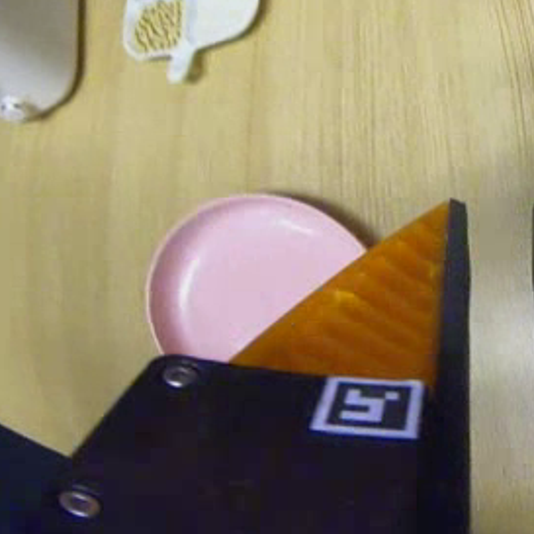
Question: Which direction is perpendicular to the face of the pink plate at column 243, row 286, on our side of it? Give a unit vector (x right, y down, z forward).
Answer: [-0.51, 0.00, -0.86]

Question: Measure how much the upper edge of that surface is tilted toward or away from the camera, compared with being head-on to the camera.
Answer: 2 degrees toward the camera

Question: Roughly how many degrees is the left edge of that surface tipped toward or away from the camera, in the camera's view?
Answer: 33 degrees away from the camera

